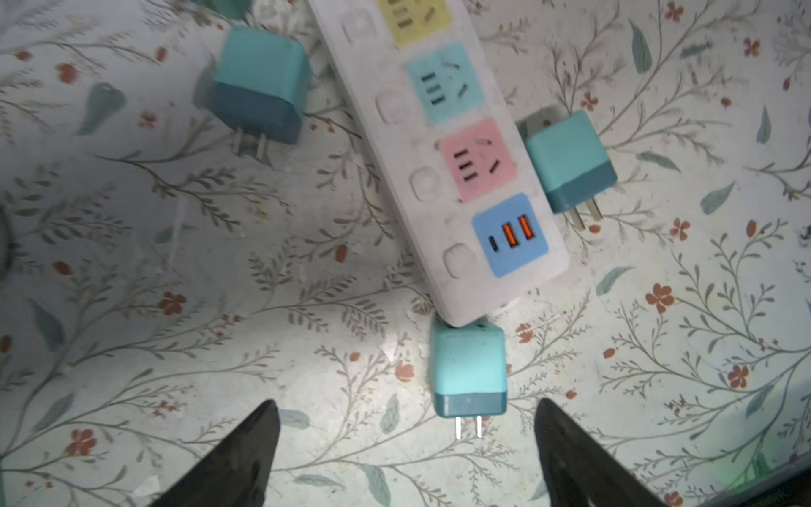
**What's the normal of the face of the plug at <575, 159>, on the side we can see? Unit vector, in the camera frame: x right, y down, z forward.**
(0.05, -0.03, -1.00)

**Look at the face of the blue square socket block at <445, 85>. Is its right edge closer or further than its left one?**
further

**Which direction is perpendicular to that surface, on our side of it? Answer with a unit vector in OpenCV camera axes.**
(0.09, -0.01, -1.00)

